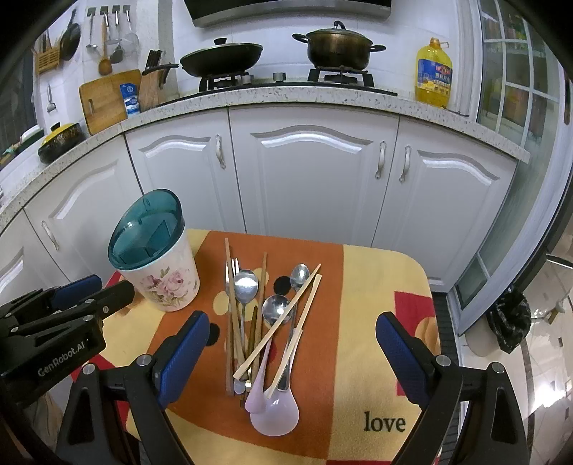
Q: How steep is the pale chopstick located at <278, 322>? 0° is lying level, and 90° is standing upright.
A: 1 degree.
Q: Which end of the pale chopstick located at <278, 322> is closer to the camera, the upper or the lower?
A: Lower.
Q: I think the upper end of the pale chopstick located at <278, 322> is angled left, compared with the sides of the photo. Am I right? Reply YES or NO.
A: NO
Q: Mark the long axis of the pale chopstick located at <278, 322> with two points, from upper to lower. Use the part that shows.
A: <320, 264> and <235, 378>
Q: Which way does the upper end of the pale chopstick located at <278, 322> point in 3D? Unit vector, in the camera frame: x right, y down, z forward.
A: [0.53, -0.54, 0.66]
